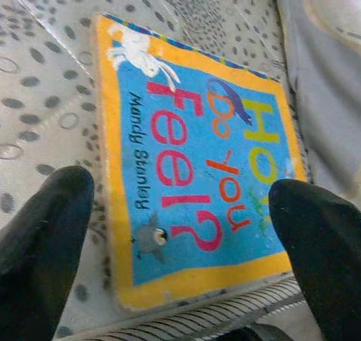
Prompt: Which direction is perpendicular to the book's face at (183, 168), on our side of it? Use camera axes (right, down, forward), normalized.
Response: x=0.60, y=-0.26, z=-0.76

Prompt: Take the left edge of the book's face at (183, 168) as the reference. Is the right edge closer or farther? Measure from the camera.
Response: farther

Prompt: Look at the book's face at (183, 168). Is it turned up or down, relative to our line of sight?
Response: up

